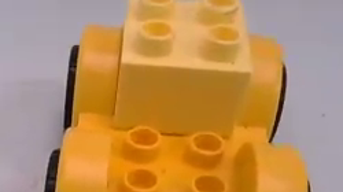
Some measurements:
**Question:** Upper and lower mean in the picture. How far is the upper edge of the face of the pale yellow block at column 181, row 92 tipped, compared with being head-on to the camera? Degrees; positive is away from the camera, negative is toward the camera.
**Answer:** -24

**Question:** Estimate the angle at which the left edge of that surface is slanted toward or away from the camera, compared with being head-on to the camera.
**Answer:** 7 deg toward

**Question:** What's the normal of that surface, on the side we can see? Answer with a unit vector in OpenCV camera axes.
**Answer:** [0.09, 0.41, -0.91]

